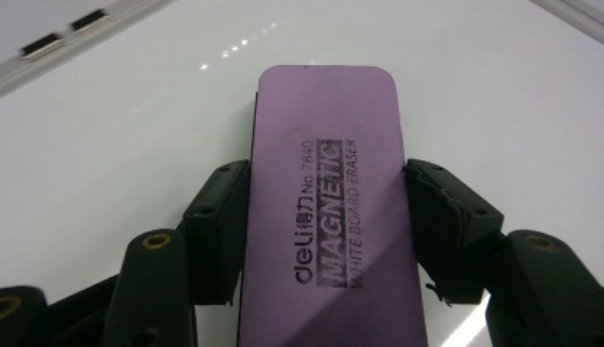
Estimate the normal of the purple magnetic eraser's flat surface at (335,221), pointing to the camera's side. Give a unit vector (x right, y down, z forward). [0.01, -0.40, -0.92]
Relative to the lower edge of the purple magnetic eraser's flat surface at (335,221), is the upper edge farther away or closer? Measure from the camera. Farther away.
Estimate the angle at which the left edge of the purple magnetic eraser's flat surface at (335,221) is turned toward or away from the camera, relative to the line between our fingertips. 0 deg.
